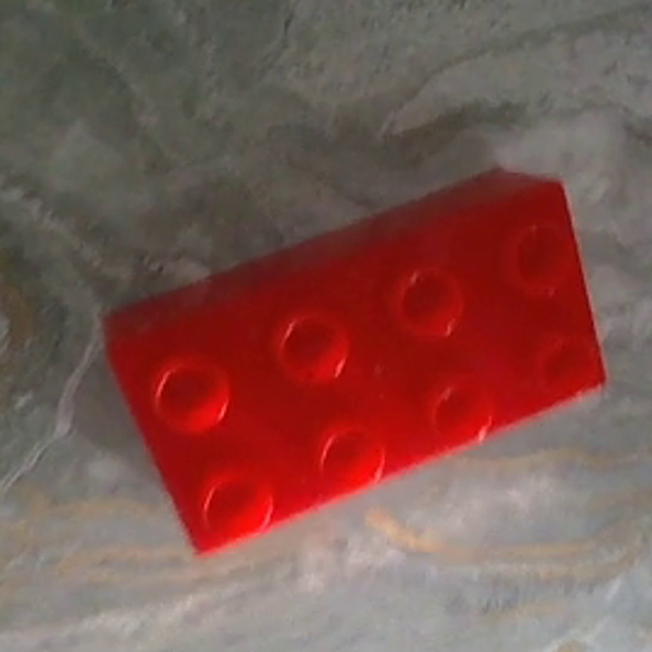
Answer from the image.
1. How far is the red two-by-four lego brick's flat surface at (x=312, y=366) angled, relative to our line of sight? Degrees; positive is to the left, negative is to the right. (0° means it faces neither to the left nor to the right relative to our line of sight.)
-11
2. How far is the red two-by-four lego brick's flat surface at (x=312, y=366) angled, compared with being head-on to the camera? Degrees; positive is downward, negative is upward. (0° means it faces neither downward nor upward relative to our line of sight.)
17
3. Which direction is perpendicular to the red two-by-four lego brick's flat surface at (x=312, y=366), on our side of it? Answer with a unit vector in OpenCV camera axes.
[0.20, 0.25, -0.95]
